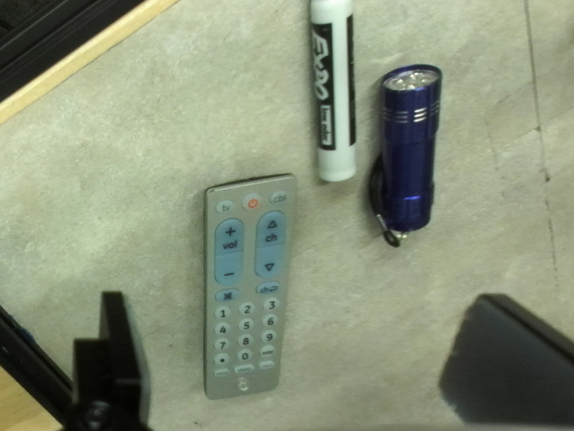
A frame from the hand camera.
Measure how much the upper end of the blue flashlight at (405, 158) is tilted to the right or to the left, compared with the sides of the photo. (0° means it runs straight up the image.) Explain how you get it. Ends: upper (408, 65); lower (403, 246)
Result: 2° right.
